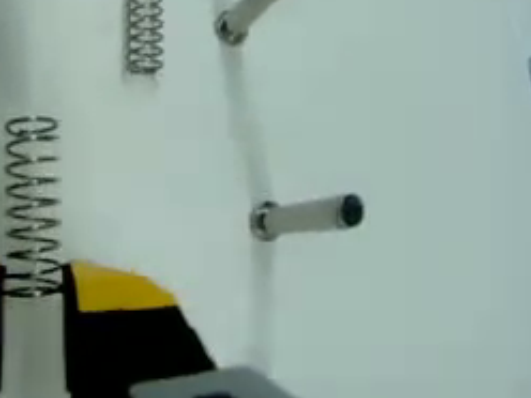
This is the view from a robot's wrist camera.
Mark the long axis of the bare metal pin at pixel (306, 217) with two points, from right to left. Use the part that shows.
(363, 208) and (249, 222)
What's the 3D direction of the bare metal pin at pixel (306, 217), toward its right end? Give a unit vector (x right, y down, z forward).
x=0.49, y=-0.07, z=-0.87
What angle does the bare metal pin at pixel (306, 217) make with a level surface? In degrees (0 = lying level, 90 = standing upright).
89 degrees.
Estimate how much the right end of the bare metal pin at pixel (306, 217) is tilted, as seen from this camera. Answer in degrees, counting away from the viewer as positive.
-56
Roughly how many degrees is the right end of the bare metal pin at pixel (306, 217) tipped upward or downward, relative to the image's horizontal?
7 degrees up.
